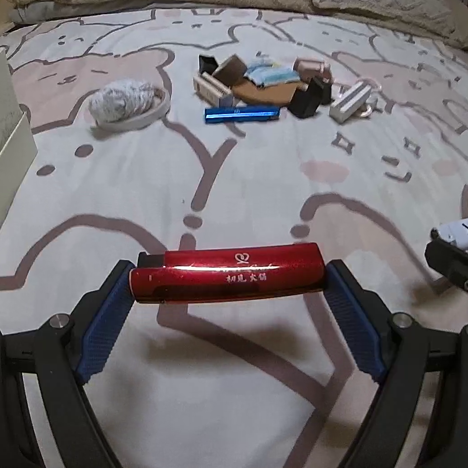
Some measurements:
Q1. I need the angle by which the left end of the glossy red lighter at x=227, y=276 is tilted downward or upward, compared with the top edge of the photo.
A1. 5 deg down

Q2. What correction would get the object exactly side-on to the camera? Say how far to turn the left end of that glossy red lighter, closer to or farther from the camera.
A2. turn it 4 deg farther from the camera

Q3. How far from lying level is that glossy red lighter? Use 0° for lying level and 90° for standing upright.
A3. 0 deg

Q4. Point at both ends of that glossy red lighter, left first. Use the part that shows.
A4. x=127, y=280 and x=325, y=264

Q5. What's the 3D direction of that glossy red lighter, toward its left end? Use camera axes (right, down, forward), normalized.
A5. [-0.99, 0.07, -0.10]

